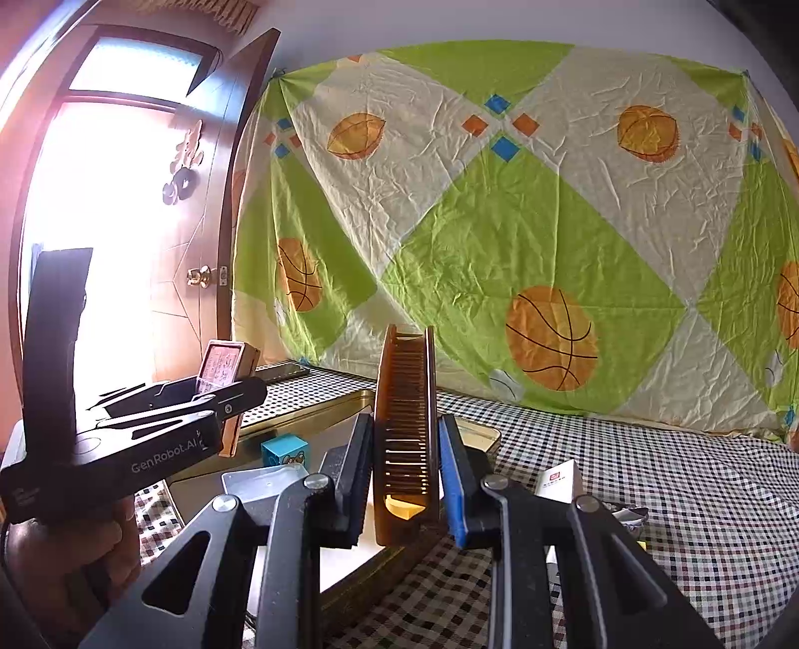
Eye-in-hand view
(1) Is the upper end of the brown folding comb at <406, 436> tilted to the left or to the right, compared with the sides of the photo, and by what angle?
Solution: right by 1°
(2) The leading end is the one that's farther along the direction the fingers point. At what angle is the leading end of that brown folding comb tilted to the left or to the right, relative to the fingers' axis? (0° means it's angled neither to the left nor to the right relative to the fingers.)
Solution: right by 1°
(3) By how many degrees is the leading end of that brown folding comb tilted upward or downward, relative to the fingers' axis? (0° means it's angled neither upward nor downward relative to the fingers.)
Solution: up by 36°
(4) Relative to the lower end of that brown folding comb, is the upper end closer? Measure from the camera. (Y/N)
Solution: N
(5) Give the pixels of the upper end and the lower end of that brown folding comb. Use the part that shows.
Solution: <407, 325> and <404, 546>
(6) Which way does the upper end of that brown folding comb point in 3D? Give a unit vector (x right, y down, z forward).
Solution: [0.02, -0.74, 0.68]
